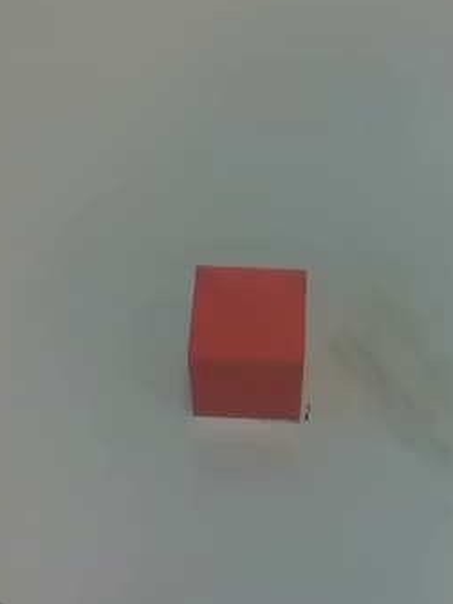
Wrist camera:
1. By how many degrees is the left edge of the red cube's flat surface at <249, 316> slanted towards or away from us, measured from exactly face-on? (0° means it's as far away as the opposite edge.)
0°
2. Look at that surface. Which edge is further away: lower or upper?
Upper
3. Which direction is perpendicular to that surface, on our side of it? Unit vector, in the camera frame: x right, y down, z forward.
x=-0.02, y=-0.52, z=-0.86
